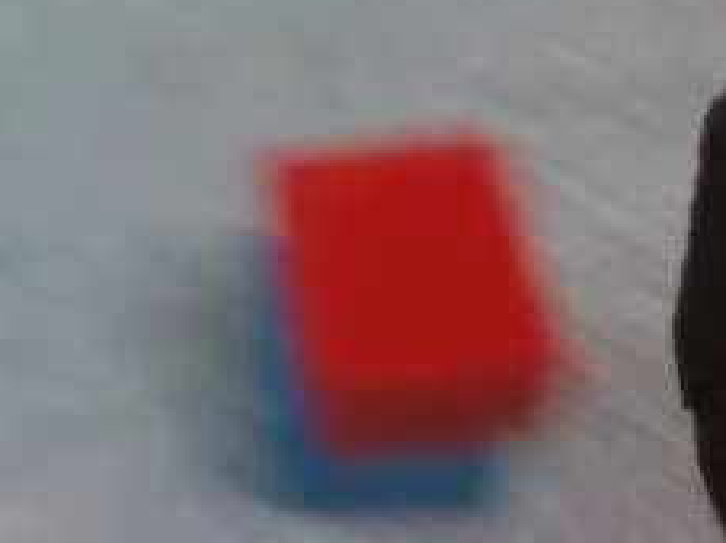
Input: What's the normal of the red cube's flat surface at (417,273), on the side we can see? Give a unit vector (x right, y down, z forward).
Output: x=-0.08, y=-0.36, z=-0.93
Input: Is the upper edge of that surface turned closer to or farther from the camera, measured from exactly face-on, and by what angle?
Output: farther by 21 deg
